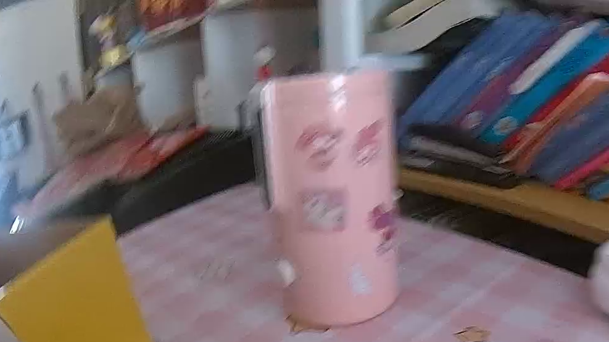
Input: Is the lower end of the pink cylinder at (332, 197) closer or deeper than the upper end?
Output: Deeper.
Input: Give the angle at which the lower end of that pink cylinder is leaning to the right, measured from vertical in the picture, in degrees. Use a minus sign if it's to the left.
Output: 7
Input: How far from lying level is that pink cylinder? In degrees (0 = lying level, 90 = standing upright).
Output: 88 deg.
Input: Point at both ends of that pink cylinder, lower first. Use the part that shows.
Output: (349, 324) and (319, 72)
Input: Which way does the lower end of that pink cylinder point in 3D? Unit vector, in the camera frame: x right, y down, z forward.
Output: [0.15, 0.97, 0.21]
